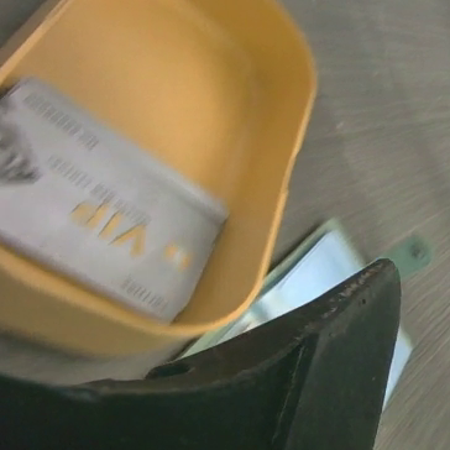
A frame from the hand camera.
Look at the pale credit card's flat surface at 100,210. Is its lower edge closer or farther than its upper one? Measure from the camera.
closer
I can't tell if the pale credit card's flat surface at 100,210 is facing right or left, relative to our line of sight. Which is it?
right
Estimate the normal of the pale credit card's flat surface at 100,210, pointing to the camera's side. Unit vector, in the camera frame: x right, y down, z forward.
[0.61, -0.32, -0.72]
